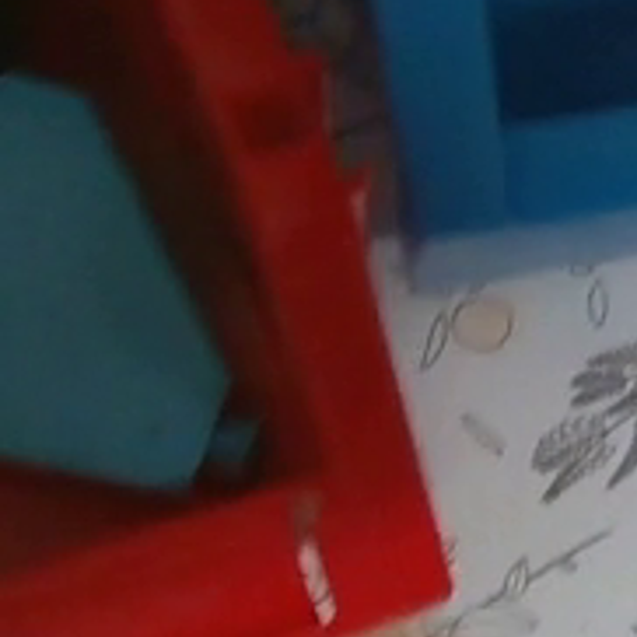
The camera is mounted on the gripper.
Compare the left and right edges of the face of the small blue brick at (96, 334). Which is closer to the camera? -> Right.
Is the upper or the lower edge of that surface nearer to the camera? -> Lower.
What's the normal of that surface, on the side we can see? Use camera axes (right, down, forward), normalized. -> (-0.11, -0.22, -0.97)
